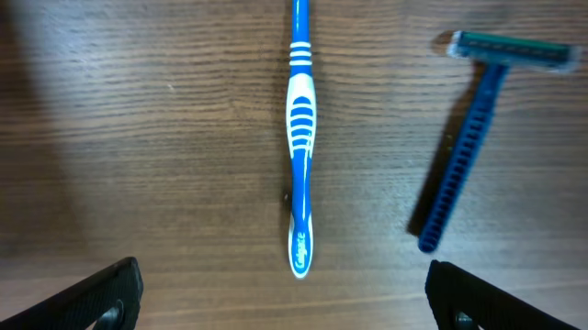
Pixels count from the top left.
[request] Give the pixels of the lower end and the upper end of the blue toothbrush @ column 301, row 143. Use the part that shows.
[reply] column 301, row 278 and column 300, row 0
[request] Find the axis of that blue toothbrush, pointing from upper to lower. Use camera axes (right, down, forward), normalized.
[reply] x=0.01, y=0.92, z=0.40
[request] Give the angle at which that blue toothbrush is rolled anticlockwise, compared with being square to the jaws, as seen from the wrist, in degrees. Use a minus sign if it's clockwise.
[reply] 1
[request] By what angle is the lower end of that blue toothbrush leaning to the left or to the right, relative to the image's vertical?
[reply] 0 degrees
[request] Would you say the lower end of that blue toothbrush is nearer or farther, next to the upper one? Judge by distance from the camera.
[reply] Farther
